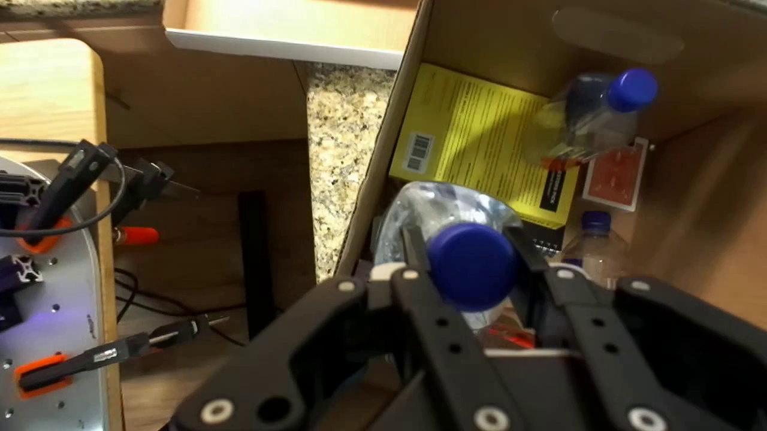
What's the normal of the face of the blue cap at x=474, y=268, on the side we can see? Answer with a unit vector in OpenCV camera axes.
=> [0.03, -0.03, -1.00]
